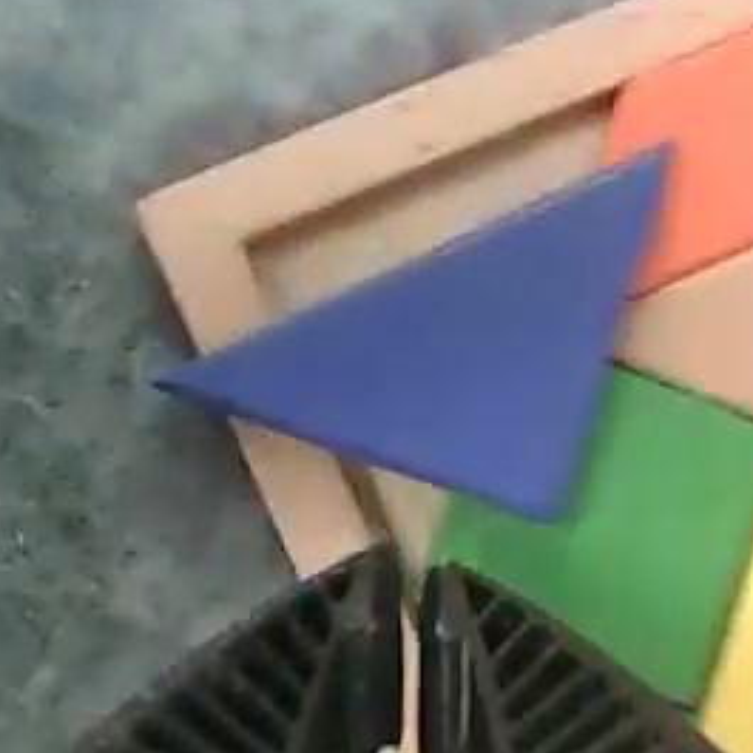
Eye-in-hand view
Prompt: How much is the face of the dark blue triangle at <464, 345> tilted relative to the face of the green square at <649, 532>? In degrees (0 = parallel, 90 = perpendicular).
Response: 8°

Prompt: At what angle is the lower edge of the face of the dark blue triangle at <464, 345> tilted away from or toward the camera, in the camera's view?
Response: toward by 10°

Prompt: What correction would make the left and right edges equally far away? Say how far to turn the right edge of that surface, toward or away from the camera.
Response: turn it toward the camera by 8°

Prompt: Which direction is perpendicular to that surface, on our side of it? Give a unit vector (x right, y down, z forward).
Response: [0.06, -0.15, -0.99]

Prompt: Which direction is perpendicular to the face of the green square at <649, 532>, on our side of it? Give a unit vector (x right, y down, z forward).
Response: [-0.01, -0.04, -1.00]

